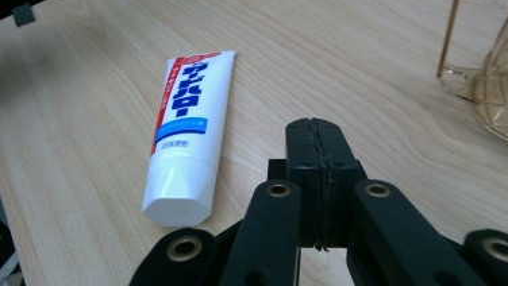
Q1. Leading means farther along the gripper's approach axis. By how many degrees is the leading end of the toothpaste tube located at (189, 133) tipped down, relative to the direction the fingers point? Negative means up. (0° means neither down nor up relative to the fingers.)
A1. -33

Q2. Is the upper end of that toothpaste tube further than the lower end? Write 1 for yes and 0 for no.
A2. 1

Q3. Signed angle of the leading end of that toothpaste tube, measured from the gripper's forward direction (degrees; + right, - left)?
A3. -6

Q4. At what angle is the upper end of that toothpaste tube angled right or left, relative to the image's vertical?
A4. right by 9°

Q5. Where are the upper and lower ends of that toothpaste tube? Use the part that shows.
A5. (202, 44) and (175, 226)

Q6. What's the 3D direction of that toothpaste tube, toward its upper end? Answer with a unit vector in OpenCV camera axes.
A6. [-0.02, -0.81, 0.59]

